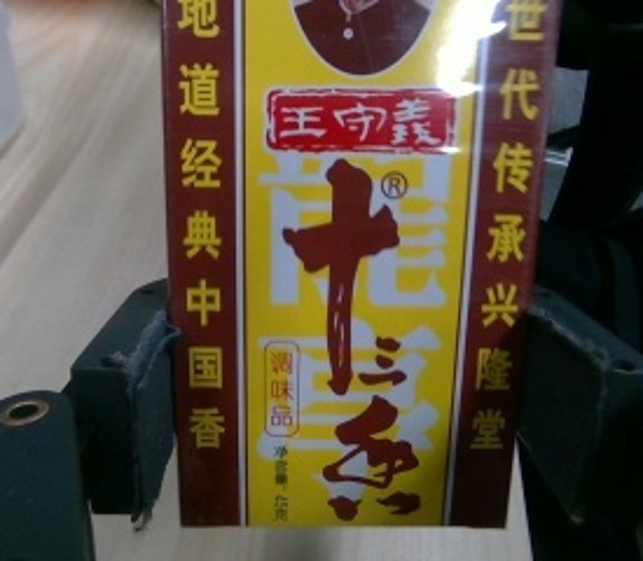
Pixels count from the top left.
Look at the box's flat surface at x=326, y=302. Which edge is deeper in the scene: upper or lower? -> Lower.
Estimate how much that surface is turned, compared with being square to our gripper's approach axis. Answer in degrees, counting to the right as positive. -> -1
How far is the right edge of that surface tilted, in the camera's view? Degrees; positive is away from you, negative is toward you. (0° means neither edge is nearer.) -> 2
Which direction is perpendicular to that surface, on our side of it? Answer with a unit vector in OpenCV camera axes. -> x=0.03, y=0.22, z=-0.98
